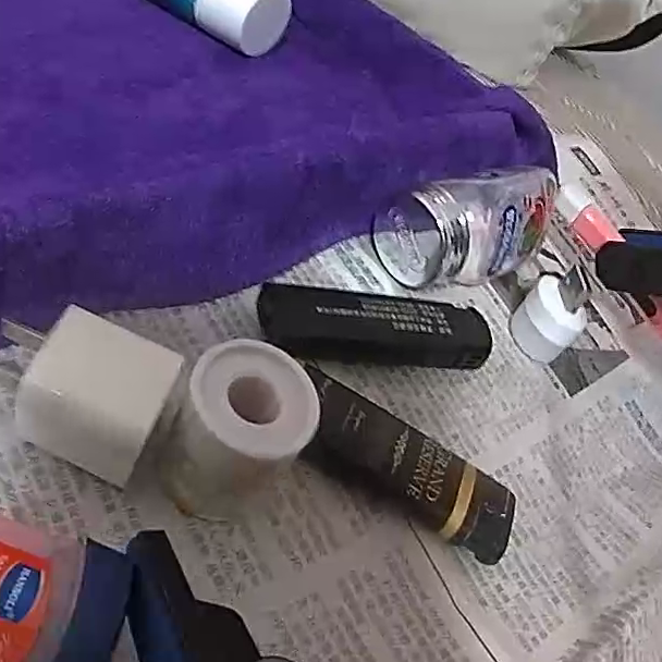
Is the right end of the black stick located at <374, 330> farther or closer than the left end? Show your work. Ends: right <492, 343>; left <254, 319>
Axis, left to right (right, down, forward): (0.88, 0.07, 0.48)
Result: Farther.
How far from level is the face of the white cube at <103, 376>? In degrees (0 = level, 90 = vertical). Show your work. Normal (right, down, forward): (0.39, -0.58, -0.71)
Up: (0.40, -0.63, -0.67)
Result: 4 degrees.
